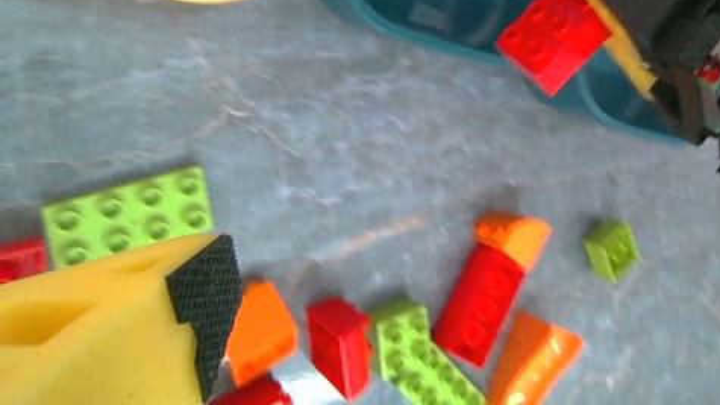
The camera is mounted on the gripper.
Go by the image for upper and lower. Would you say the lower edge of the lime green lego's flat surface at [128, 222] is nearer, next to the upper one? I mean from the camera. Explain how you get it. Normal (right, down, forward): [0.43, 0.12, -0.89]
Result: No.
